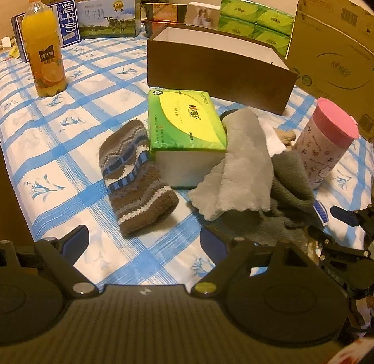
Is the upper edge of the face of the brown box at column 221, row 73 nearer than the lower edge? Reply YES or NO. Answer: YES
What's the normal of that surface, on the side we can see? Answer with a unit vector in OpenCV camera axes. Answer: x=-0.16, y=0.79, z=-0.60
